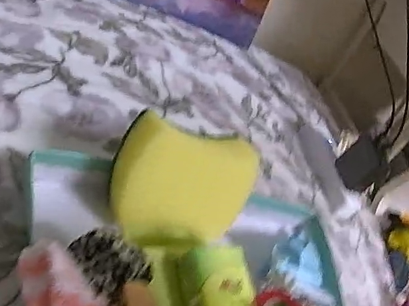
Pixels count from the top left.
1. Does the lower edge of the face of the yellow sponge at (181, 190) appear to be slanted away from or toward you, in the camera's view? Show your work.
Normal (right, down, forward): (0.48, 0.43, -0.77)
Result: Away
